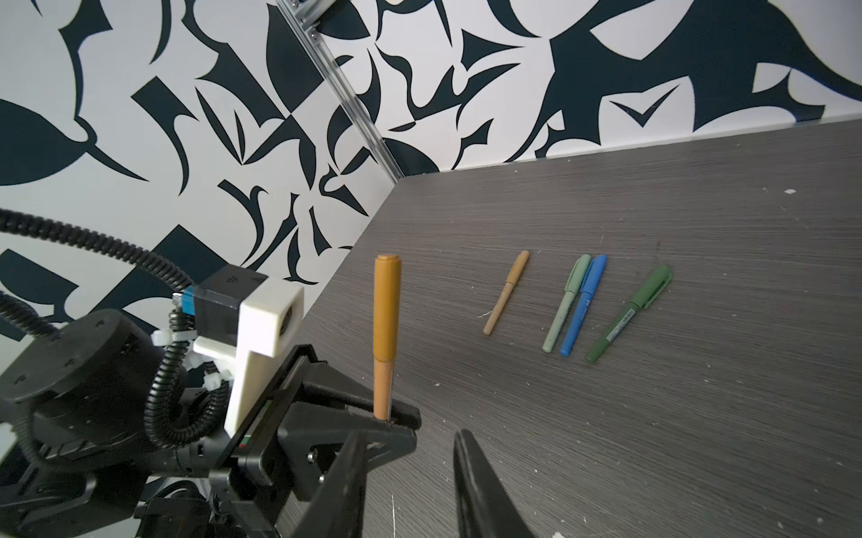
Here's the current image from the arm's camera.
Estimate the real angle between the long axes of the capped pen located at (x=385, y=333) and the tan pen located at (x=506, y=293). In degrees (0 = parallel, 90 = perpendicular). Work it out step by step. Ends: lower (x=380, y=420); upper (x=389, y=254)
Axis, upper to lower (right, down, forward): (-0.11, 0.87, 0.47)
Other ends: upper (x=526, y=250); lower (x=485, y=335)
Other axis, lower to upper: (0.50, -0.80, 0.35)
Result: 54°
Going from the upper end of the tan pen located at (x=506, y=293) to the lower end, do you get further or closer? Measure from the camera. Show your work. Ends: lower (x=485, y=335); upper (x=526, y=250)
Axis, upper to lower (right, down, forward): (-0.50, 0.80, -0.35)
Result: closer
